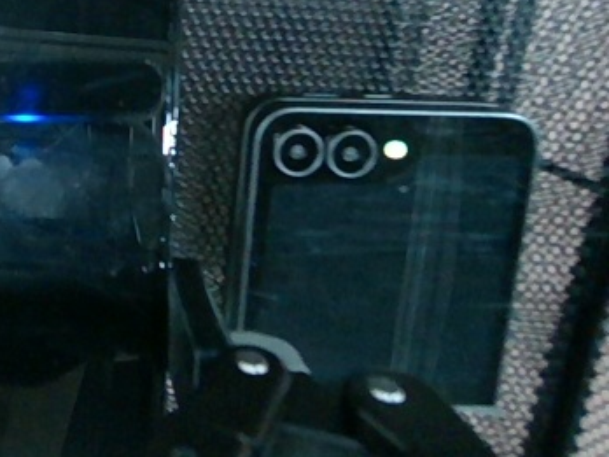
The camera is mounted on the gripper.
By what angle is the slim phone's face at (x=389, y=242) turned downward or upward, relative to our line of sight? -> 27° down
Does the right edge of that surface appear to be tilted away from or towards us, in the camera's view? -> Away
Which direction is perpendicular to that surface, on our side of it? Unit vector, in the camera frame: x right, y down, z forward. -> (0.34, 0.41, -0.85)
